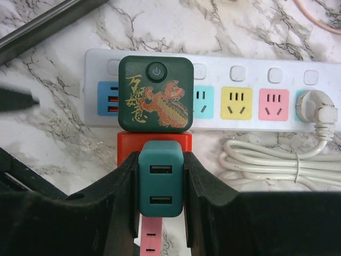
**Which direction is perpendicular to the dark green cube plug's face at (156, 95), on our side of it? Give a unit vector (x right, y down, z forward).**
x=0.07, y=0.00, z=-1.00

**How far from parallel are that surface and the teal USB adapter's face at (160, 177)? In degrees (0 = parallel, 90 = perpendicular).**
6 degrees.

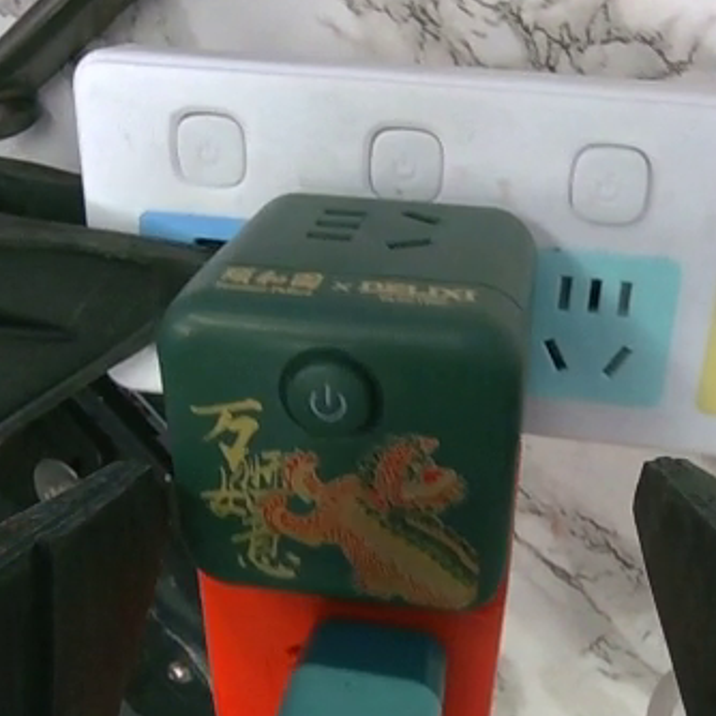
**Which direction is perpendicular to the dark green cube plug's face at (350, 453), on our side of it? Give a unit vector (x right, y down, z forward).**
x=-0.21, y=0.39, z=-0.90

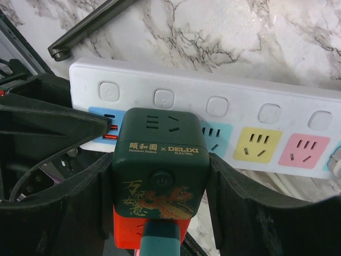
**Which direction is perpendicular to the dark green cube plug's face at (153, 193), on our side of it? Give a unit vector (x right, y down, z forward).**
x=0.04, y=0.50, z=-0.86

